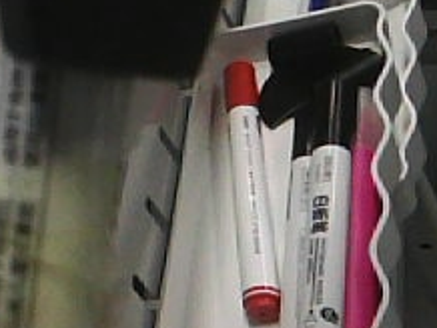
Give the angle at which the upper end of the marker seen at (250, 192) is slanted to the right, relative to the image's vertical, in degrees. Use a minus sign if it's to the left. -6
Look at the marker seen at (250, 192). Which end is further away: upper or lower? upper
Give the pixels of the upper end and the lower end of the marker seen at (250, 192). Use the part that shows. (236, 60) and (265, 323)
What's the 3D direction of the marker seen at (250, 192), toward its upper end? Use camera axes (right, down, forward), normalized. (-0.07, -0.74, 0.66)
